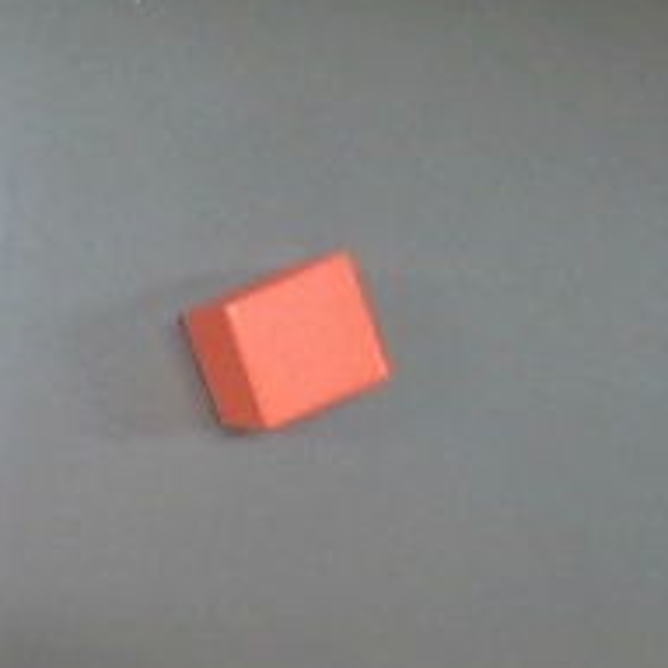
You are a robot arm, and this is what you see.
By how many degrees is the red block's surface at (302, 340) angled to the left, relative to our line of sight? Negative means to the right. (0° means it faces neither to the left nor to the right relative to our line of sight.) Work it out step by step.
Normal (right, down, forward): (0.41, 0.01, -0.91)
Result: -23
